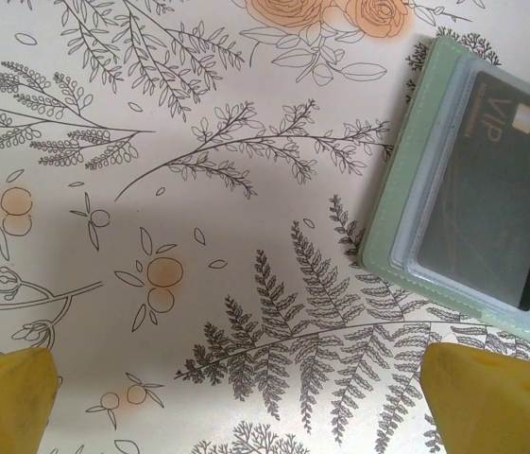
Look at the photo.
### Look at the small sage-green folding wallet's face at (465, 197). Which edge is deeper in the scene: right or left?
the right edge

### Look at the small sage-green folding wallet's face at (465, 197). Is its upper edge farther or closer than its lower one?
farther

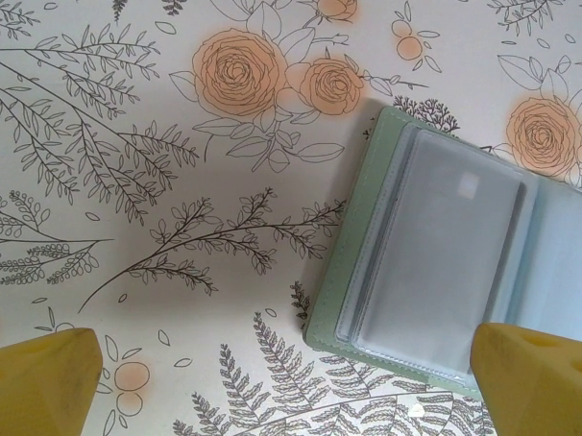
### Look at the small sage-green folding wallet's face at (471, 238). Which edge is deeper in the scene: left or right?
the right edge

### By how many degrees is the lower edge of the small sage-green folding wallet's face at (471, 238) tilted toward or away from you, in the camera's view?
0°

